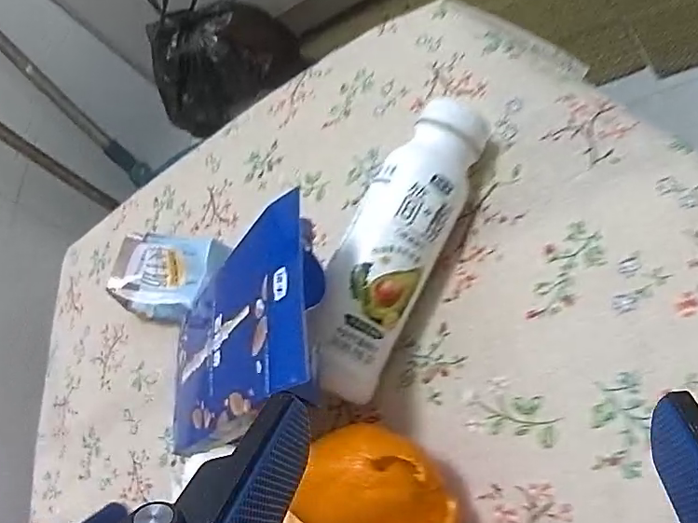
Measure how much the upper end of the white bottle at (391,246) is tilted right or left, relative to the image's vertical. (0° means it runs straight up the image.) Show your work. Ends: upper (460,103); lower (326,391)
Result: Right by 25 deg.
